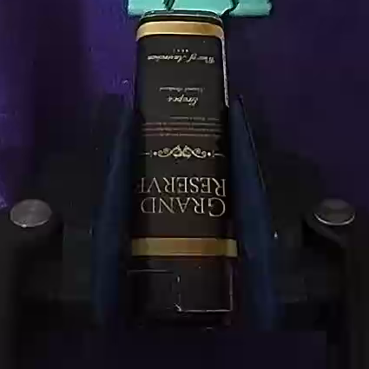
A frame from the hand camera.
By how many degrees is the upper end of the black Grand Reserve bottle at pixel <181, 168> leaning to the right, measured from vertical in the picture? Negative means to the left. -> -1
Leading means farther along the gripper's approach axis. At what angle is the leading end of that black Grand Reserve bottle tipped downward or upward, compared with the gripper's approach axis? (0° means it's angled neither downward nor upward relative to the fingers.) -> up by 41 deg
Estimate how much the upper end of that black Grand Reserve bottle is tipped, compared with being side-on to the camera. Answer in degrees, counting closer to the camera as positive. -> -14
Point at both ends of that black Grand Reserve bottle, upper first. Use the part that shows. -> <177, 13> and <184, 321>
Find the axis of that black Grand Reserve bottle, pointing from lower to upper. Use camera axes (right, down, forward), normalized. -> [-0.02, -0.98, 0.19]
